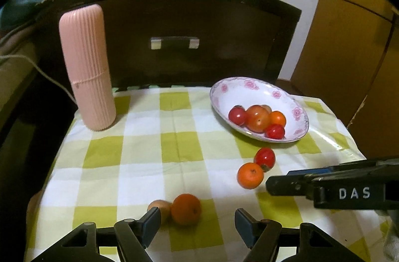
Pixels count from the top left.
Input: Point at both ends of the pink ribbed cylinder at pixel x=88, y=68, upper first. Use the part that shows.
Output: x=82, y=7 and x=103, y=129
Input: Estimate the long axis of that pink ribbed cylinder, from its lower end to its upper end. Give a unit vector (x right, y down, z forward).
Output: [0.12, -0.75, -0.65]
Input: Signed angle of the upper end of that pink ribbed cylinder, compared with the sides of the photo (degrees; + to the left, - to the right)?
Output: 10
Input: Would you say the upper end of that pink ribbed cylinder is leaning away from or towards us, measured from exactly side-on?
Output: towards us
